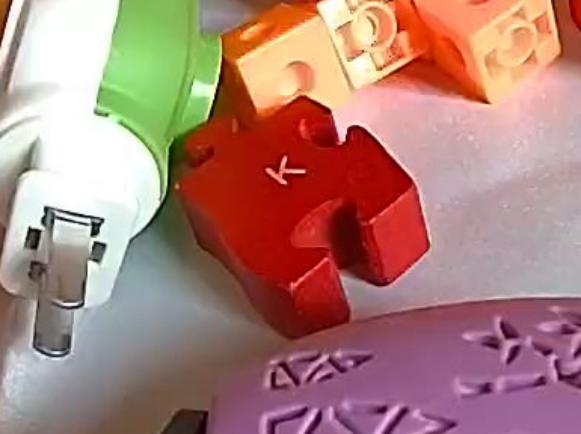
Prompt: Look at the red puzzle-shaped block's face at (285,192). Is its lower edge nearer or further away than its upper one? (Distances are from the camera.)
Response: nearer

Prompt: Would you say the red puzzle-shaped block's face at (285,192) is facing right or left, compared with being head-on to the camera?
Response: left

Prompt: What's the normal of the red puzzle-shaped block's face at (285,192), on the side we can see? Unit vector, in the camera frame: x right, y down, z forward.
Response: x=-0.26, y=-0.68, z=-0.69

